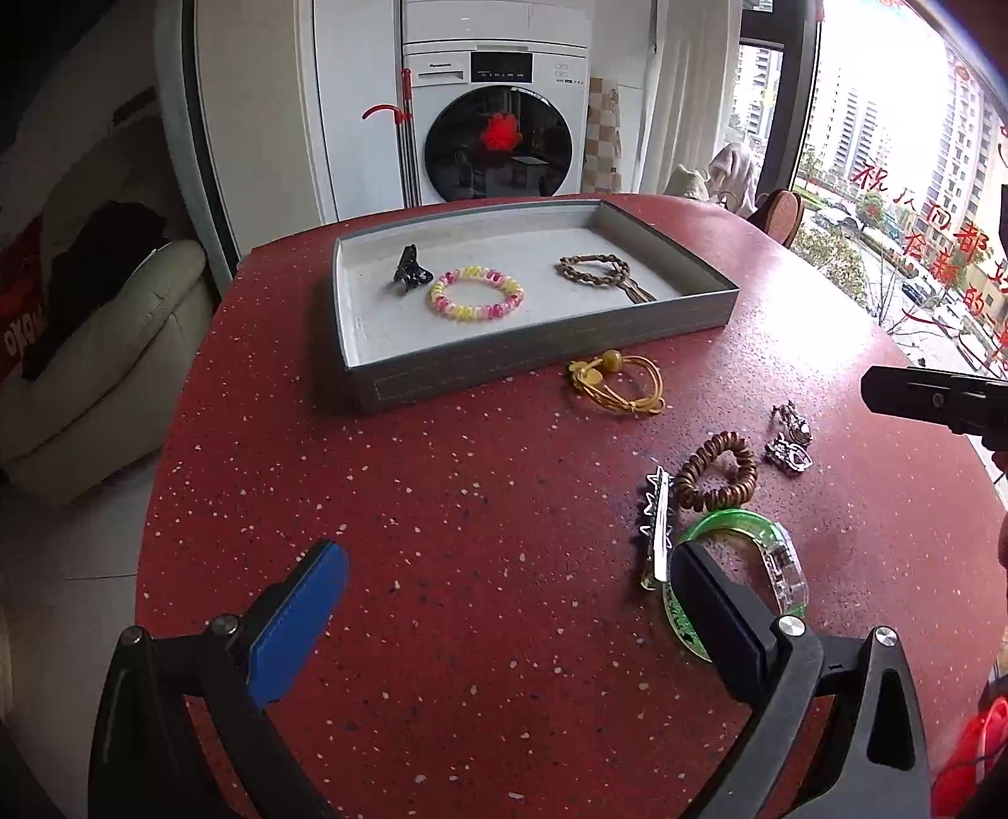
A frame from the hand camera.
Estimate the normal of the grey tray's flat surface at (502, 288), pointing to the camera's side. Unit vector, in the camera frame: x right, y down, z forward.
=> [-0.01, -0.69, -0.73]
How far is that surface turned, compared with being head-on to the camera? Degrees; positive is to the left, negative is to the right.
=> 1
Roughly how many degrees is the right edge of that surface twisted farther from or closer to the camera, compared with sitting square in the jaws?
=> closer by 1°
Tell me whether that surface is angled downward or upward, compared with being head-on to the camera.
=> up
